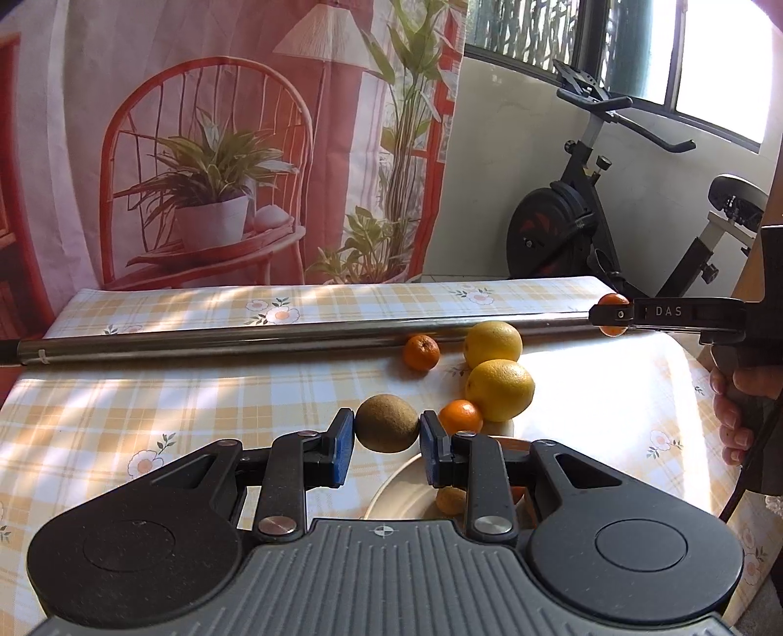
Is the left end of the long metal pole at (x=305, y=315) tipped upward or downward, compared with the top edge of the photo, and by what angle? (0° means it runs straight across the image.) Downward by 4°.
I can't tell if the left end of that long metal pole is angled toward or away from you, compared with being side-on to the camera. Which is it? Toward me.
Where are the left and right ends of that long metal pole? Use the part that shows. (x=10, y=341) and (x=609, y=299)
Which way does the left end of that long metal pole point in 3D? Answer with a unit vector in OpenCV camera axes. (-0.94, 0.06, -0.34)
